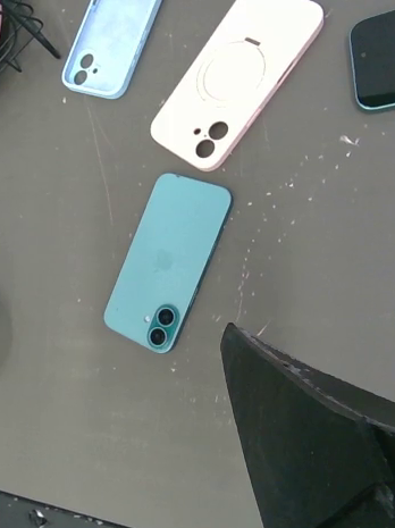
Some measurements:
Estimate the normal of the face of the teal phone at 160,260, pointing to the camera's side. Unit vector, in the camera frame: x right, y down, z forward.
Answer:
(-0.30, -0.15, -0.94)
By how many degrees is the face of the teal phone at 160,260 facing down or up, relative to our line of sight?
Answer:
Up by 10°
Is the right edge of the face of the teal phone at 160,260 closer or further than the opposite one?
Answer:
Closer
